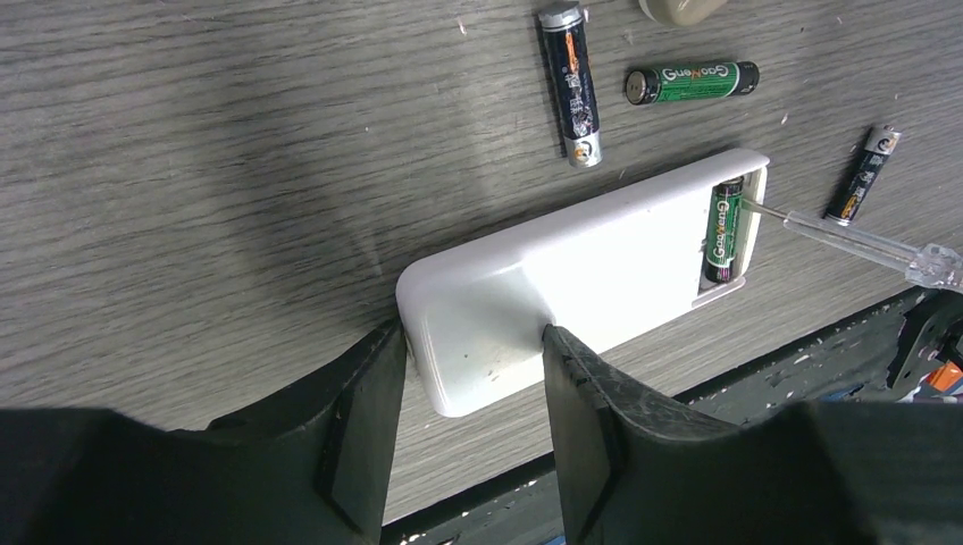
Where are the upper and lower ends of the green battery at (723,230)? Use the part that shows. (729,177) and (717,282)
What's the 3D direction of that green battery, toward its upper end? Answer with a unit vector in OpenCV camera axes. [-0.19, -0.79, -0.59]
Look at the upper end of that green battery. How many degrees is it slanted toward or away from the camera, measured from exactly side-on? 34 deg toward
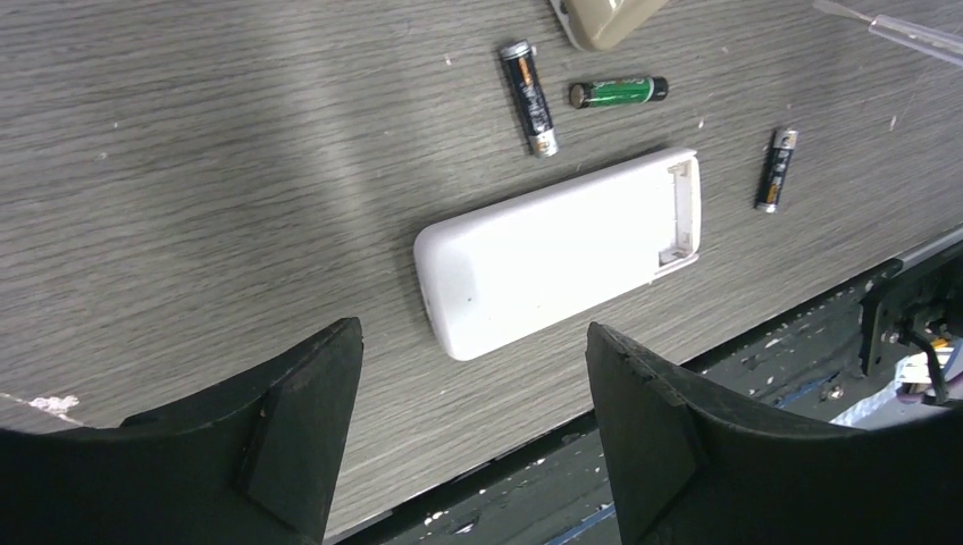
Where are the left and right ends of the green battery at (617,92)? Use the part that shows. (569,96) and (668,88)
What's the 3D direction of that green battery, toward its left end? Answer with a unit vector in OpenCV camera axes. [-0.91, 0.20, -0.35]
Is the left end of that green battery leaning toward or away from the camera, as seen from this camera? toward
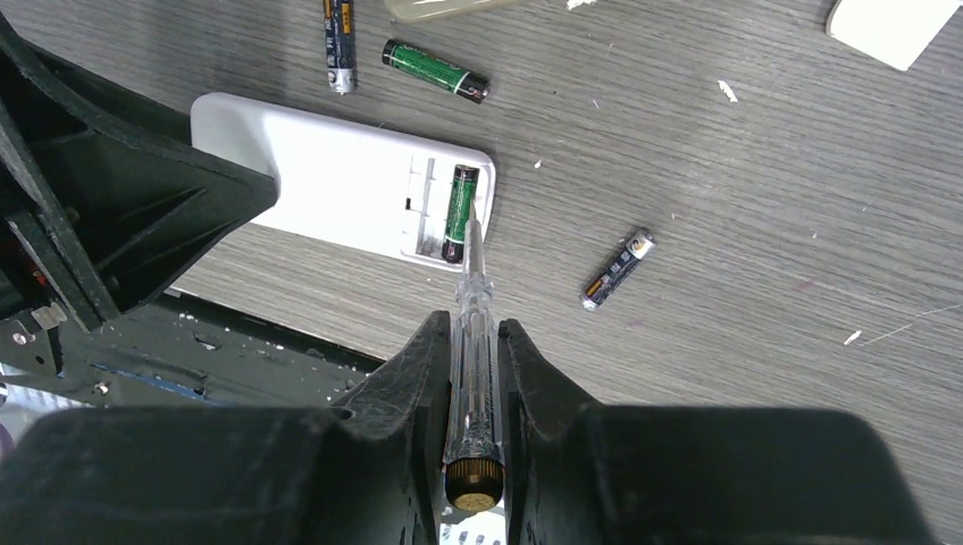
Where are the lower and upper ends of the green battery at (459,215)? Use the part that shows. (449,262) and (468,166)
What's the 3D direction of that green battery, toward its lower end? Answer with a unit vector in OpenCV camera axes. [-0.20, 0.86, 0.46]
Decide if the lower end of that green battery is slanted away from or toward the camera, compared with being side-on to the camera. away
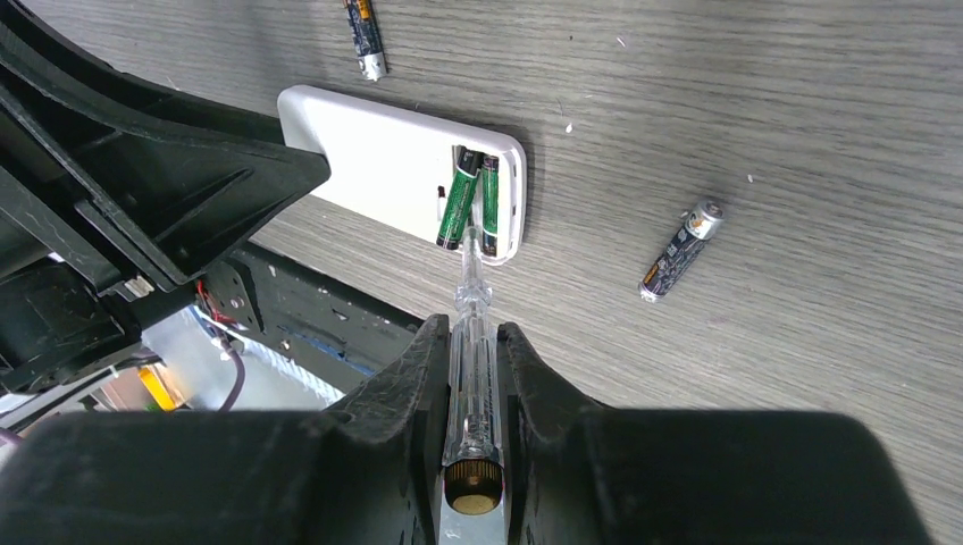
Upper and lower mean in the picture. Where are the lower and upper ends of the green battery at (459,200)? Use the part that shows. (446,248) and (473,149)
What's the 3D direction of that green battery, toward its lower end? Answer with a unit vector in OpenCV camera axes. [-0.27, 0.92, 0.28]
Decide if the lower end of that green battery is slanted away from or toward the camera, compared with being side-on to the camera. away
